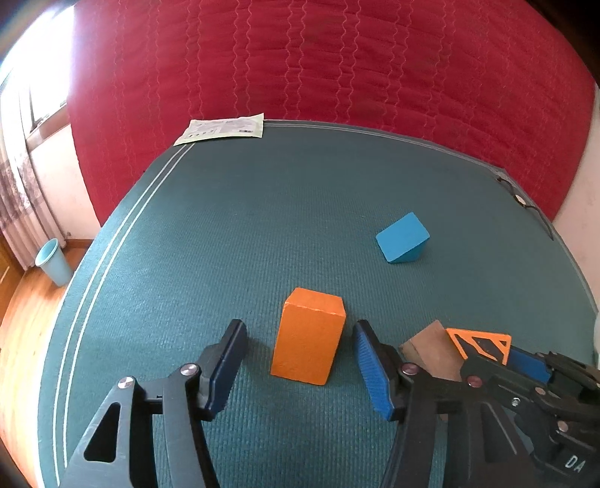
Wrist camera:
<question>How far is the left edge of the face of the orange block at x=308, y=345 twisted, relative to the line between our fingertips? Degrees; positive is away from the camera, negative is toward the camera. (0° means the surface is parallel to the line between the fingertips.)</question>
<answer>7</answer>
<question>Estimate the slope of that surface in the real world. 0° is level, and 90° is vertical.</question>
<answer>47 deg</answer>
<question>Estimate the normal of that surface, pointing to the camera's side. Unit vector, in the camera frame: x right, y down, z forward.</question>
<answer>(-0.12, 0.03, -0.99)</answer>
